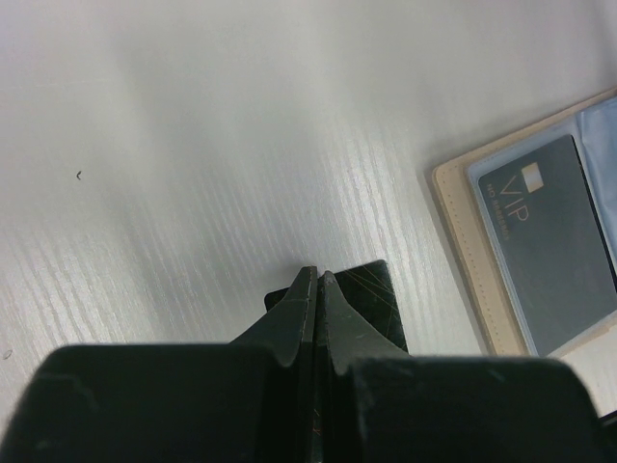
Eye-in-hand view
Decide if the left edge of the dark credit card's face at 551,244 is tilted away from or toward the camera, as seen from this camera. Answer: toward
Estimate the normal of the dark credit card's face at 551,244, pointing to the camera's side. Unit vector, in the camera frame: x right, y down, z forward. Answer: [0.18, 0.07, -0.98]
